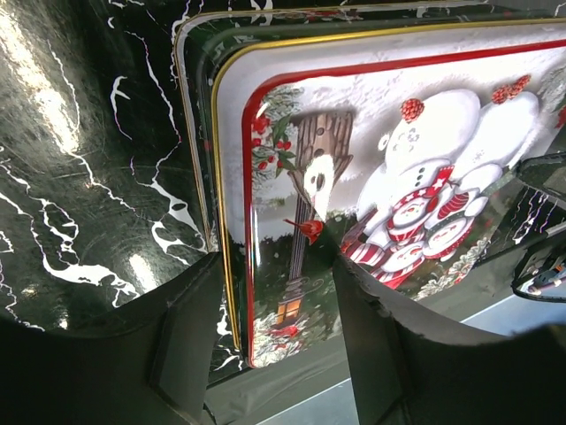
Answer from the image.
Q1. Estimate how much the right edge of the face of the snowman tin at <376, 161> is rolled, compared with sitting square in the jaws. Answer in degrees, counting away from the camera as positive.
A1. 25

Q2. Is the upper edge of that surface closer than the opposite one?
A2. Yes

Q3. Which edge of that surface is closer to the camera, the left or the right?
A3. Left

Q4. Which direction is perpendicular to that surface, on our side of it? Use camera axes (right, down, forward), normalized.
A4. [0.41, 0.61, -0.68]

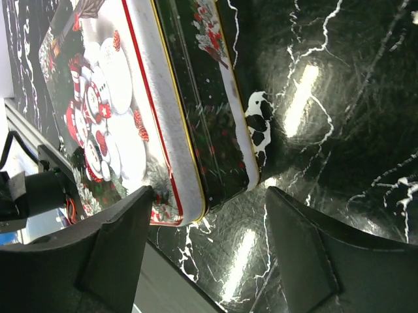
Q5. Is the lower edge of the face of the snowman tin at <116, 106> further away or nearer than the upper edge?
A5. Further away

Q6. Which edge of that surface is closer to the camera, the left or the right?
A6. Right

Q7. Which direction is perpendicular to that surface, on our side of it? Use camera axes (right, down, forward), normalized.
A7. [-0.69, 0.22, -0.69]

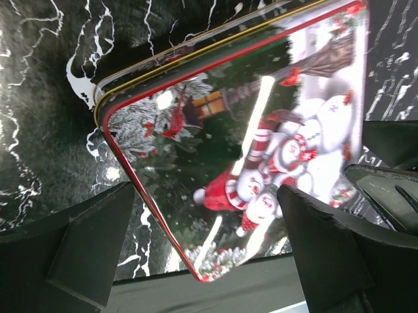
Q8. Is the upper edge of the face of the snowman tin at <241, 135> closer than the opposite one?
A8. Yes

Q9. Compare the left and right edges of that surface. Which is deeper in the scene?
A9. Right

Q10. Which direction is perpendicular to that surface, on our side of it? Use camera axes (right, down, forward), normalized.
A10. [0.41, 0.44, -0.80]

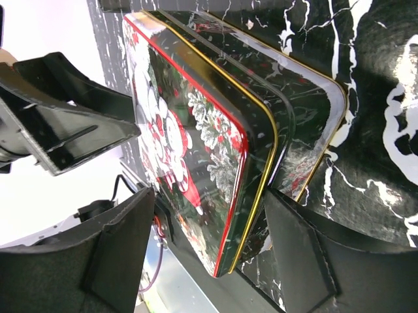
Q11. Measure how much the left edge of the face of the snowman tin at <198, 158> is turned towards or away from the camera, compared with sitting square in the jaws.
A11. 57° away

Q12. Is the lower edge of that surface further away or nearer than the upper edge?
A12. Further away

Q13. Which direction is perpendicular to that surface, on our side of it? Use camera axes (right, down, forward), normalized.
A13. [-0.84, 0.30, -0.45]

